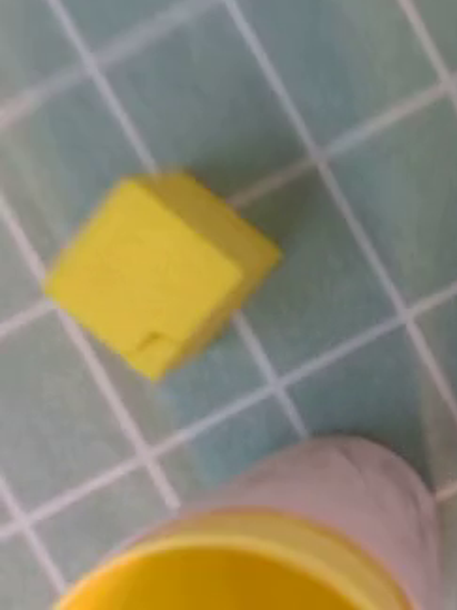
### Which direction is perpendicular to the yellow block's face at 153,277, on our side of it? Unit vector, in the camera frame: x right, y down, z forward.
(-0.28, 0.27, -0.92)

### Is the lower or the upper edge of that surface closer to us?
upper

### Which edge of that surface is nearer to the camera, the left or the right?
right

